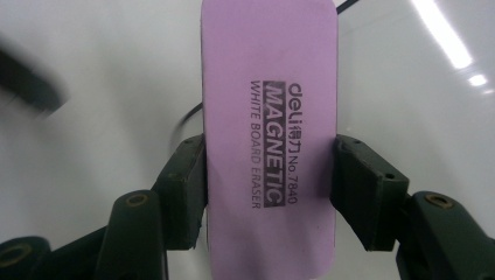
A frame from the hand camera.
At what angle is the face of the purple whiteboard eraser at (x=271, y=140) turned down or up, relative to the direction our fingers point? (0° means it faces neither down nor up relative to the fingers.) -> Up by 13 degrees
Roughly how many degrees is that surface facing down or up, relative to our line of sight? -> Down by 6 degrees
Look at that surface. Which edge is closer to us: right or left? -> The left edge
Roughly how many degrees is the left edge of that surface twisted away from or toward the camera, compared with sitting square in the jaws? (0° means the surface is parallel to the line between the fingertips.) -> Toward the camera by 6 degrees
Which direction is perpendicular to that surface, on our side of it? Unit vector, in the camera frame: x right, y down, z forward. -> (0.11, 0.09, -0.99)
